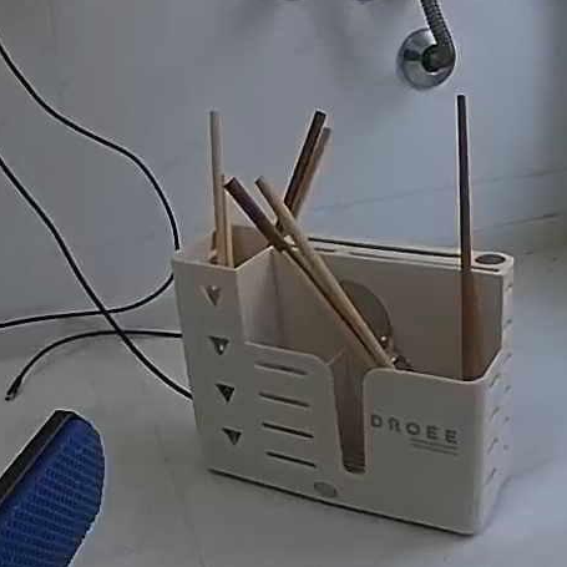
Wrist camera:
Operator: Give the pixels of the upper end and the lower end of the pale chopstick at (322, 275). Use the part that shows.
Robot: (257, 179) and (388, 369)
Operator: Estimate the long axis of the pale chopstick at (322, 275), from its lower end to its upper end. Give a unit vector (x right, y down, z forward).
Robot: (-0.56, -0.80, -0.19)
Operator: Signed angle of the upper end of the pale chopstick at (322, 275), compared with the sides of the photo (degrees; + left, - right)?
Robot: 35
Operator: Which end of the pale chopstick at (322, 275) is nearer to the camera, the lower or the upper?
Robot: upper
